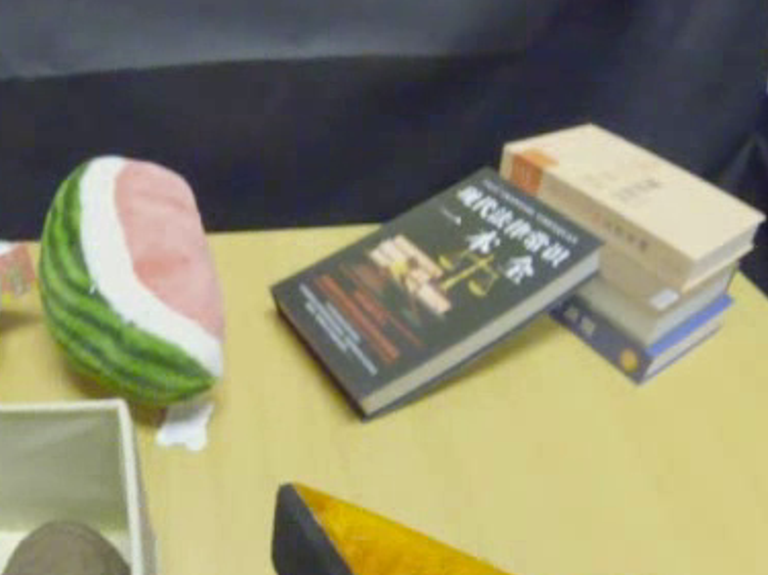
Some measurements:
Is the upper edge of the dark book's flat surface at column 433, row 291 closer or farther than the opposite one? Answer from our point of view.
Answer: farther
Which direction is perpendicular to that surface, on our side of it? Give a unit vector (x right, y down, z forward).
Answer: x=-0.14, y=-0.63, z=-0.77
